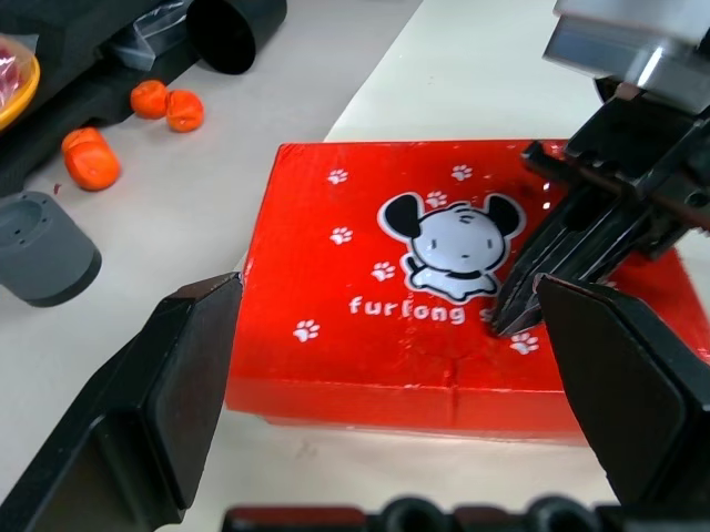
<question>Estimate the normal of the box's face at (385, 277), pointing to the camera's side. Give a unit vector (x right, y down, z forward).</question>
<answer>[-0.10, -0.57, -0.82]</answer>
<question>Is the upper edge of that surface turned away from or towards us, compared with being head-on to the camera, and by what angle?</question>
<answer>Away from us by 33°</answer>
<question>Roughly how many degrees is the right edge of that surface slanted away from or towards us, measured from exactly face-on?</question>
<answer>Towards us by 3°</answer>
